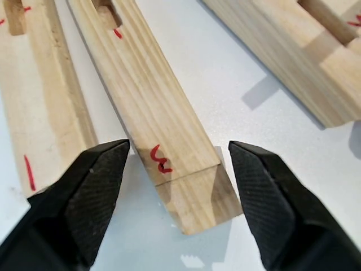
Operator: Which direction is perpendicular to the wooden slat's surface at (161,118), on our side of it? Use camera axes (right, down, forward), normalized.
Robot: x=0.04, y=-0.19, z=-0.98
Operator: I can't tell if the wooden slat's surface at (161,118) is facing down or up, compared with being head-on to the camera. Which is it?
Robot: Up.
